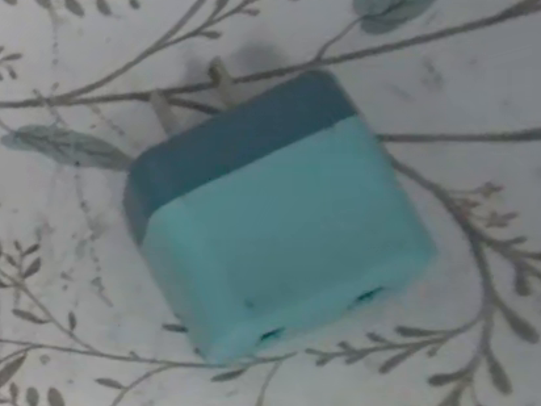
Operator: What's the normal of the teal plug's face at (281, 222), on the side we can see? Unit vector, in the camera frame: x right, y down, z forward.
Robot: x=0.15, y=-0.34, z=-0.93
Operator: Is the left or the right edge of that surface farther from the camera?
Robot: The right edge
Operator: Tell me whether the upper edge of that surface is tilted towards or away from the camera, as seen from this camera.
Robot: Away from the camera
